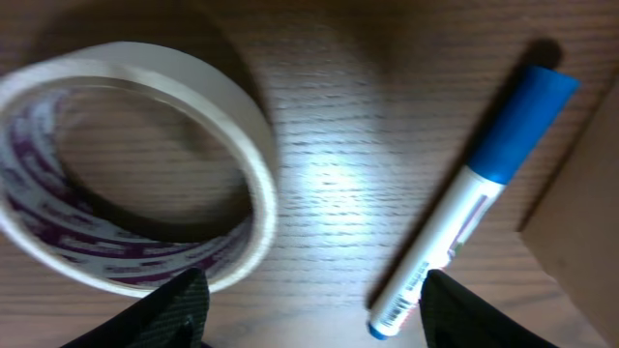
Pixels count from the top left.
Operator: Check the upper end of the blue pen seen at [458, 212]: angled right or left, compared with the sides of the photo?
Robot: right
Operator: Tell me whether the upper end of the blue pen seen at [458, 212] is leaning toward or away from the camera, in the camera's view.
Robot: toward
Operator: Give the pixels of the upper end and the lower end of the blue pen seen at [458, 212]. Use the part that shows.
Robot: [558, 72] and [371, 333]
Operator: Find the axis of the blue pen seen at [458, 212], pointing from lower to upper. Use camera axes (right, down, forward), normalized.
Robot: x=0.31, y=-0.81, z=-0.49
